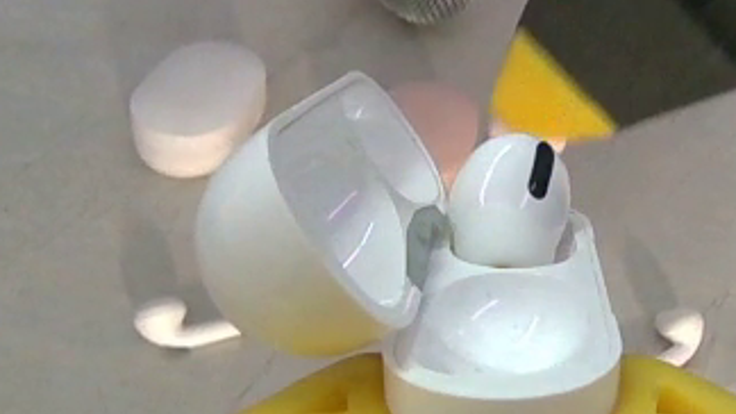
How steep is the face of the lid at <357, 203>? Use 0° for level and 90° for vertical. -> 49 degrees
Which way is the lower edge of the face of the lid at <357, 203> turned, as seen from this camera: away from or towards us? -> towards us
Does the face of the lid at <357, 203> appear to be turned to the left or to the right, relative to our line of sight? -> to the right
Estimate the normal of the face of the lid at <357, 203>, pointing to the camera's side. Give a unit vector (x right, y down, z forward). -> x=0.79, y=-0.52, z=-0.33
